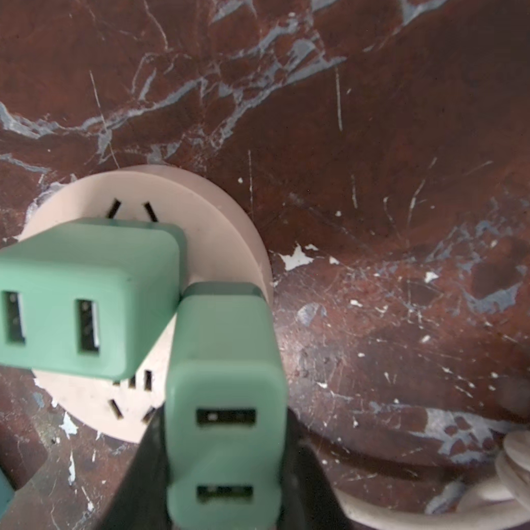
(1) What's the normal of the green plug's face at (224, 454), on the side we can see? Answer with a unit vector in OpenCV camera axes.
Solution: (0.11, 0.31, -0.94)
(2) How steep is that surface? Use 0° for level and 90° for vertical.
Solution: 8°
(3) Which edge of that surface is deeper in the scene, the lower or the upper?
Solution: lower
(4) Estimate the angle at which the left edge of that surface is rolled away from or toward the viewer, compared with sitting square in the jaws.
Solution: away by 2°
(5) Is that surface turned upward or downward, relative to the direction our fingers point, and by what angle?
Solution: up by 14°
